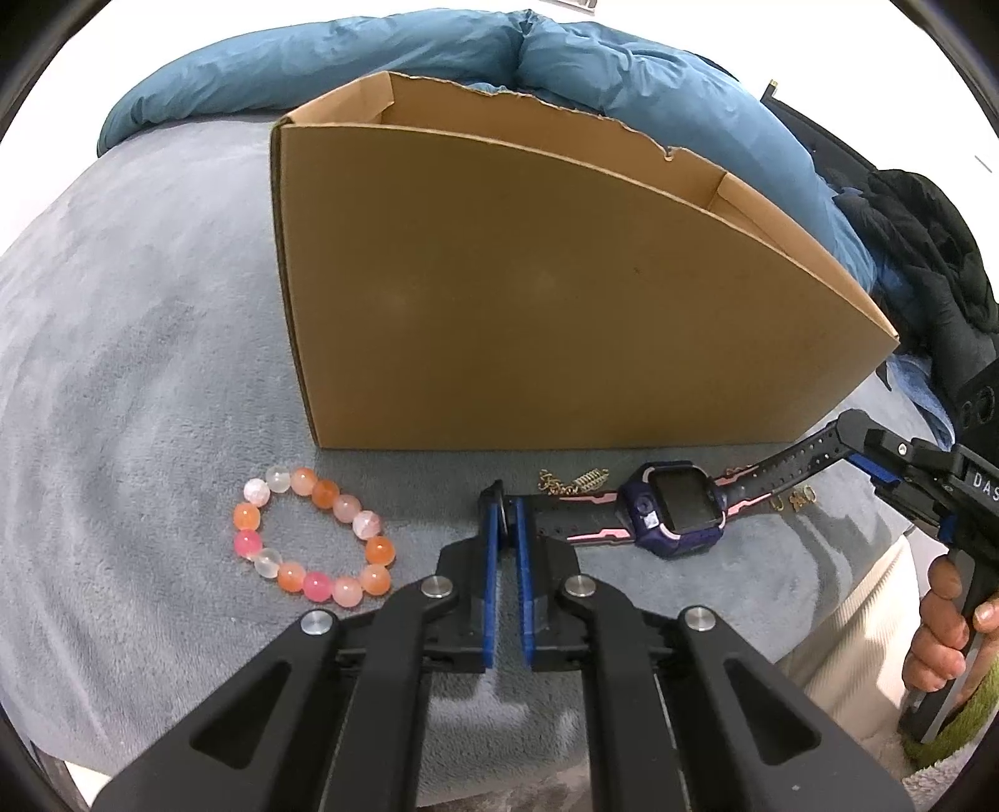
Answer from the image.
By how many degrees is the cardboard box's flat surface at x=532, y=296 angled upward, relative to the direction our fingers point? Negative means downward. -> -41
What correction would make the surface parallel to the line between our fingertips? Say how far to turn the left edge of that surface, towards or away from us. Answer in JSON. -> {"turn": "away", "degrees": 8}
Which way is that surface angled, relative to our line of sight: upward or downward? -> Down.
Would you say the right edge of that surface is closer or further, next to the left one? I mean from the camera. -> Further.
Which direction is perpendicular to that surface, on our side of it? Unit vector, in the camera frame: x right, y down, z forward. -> [0.13, 0.81, -0.58]
